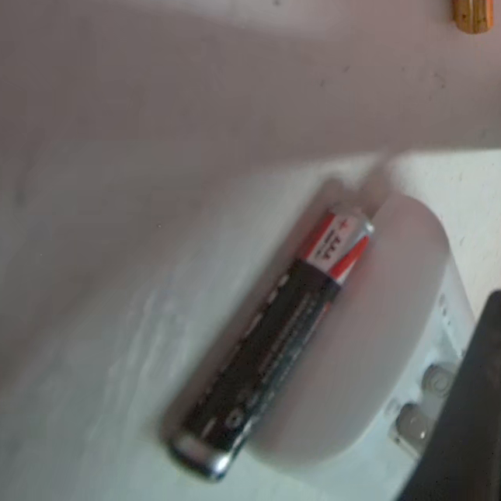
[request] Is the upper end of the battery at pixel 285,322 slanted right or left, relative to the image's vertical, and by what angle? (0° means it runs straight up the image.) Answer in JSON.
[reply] {"direction": "right", "degrees": 33}
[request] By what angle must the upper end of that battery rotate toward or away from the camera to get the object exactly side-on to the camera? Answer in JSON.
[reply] {"turn": "toward", "degrees": 3}
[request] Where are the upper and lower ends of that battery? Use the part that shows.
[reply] 358,209 and 190,469
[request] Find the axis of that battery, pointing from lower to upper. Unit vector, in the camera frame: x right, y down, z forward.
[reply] (0.57, -0.81, 0.10)
